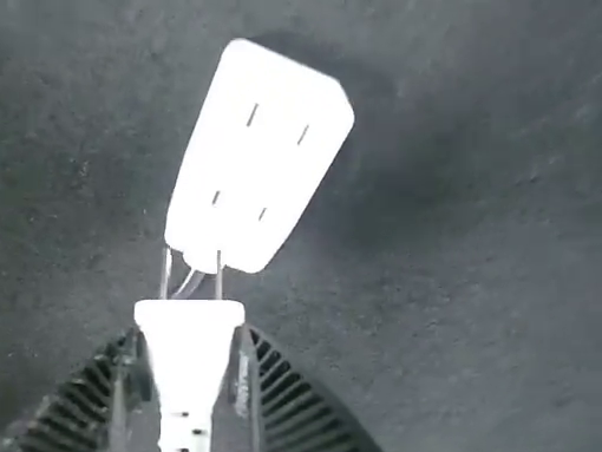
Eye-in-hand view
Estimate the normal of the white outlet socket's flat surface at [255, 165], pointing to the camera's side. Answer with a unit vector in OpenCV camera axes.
(0.04, 0.49, -0.87)
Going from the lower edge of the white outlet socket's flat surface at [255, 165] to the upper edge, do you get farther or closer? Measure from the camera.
closer
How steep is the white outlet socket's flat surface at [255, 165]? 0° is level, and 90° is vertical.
4 deg
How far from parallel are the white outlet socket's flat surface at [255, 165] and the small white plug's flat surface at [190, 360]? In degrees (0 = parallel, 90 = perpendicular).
55 deg
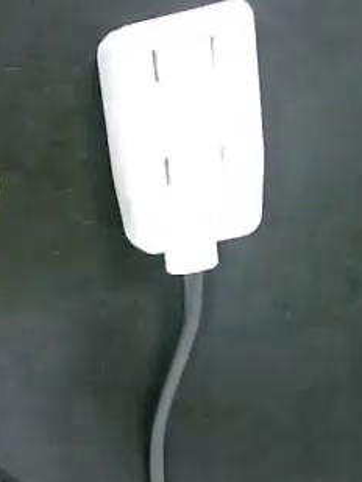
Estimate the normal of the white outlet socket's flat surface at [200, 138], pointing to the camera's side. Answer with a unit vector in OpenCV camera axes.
(0.25, 0.20, -0.95)
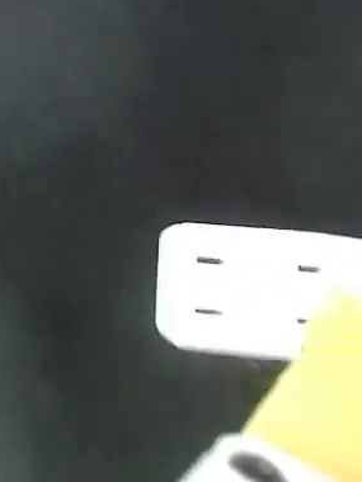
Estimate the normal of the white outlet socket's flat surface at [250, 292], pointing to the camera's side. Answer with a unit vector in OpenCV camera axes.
(0.19, 0.00, -0.98)
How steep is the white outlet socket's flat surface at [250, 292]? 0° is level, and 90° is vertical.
5 deg
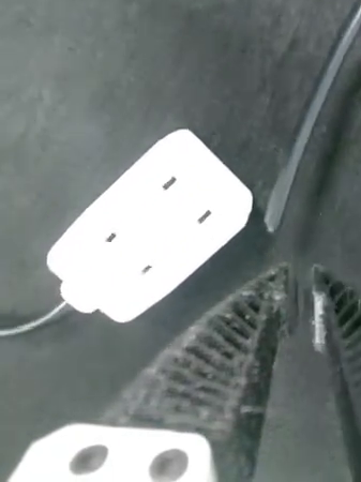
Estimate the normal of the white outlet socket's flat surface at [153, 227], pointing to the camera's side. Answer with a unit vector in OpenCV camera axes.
(-0.29, 0.12, -0.95)
